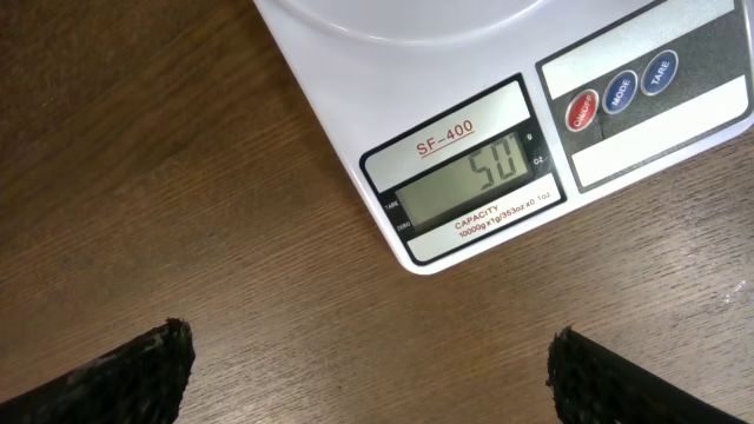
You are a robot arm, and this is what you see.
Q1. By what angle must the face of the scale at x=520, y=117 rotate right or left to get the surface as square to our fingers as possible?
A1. 0°

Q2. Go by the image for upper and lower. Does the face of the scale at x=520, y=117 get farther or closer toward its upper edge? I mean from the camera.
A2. closer

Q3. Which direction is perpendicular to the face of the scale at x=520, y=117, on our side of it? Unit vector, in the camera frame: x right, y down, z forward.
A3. [-0.01, 0.36, -0.93]

